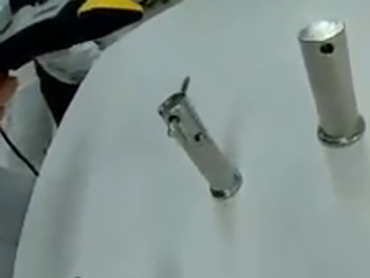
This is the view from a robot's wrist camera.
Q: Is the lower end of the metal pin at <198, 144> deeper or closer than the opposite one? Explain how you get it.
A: Ends: lower <235, 193>; upper <164, 95>
Axis, upper to lower (right, down, forward): x=0.52, y=0.64, z=0.56
Result: deeper
